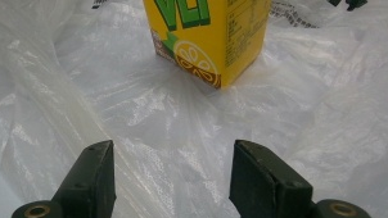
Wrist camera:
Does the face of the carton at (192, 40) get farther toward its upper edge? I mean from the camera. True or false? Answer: False
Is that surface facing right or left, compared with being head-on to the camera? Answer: Left
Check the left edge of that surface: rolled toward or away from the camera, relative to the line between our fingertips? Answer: Away
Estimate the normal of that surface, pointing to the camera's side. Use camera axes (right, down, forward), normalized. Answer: [-0.66, 0.64, -0.39]
